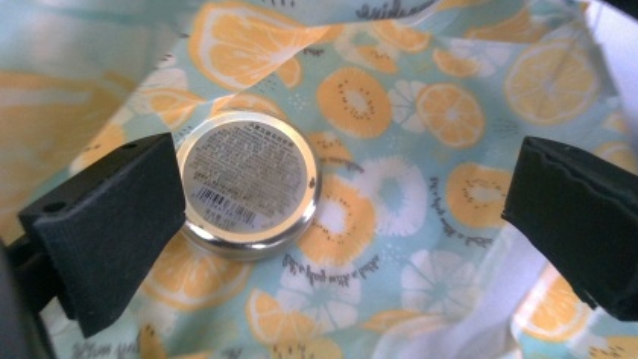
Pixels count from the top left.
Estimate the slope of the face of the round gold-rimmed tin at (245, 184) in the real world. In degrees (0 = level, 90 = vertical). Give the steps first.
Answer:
Normal (right, down, forward): x=0.21, y=-0.35, z=-0.91
Up: x=0.22, y=-0.37, z=-0.90
Result: 2°
